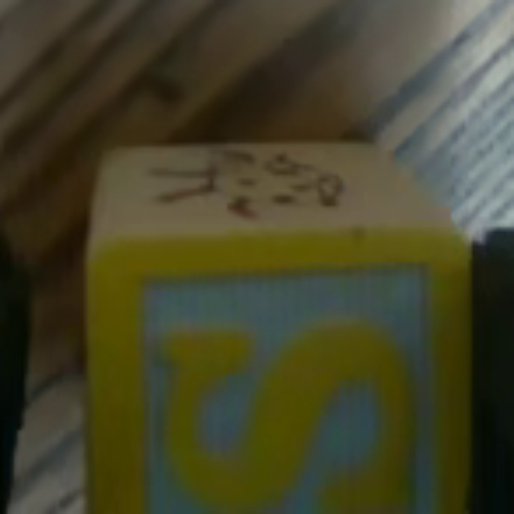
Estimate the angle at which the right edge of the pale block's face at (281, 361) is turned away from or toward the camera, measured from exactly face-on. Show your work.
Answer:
Normal (right, down, forward): [0.10, 0.26, -0.96]
Result: away by 7 degrees
